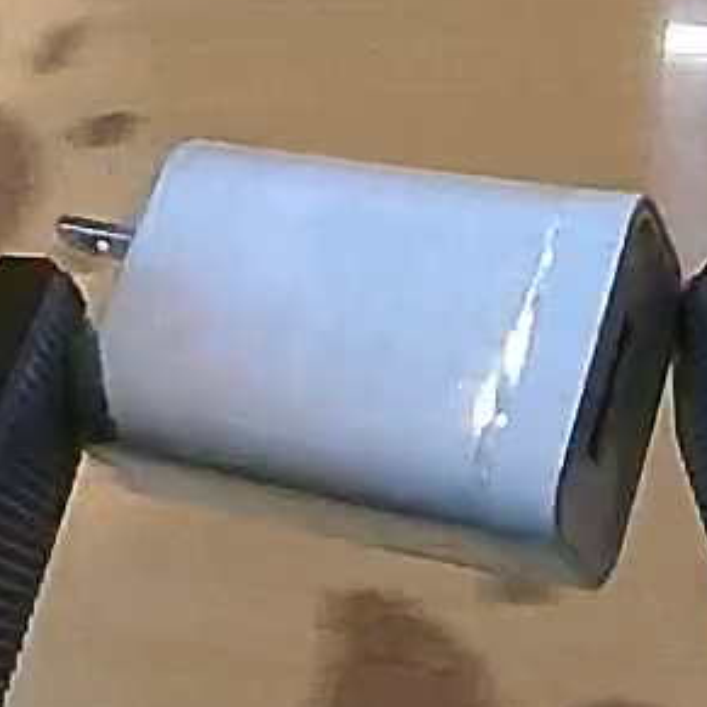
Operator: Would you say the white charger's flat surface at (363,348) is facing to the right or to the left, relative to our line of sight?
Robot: Left.
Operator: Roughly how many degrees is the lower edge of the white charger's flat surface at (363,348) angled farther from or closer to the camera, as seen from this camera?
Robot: 6 degrees closer.
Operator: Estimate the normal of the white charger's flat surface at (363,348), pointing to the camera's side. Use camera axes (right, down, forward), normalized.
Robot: (-0.30, -0.09, -0.95)
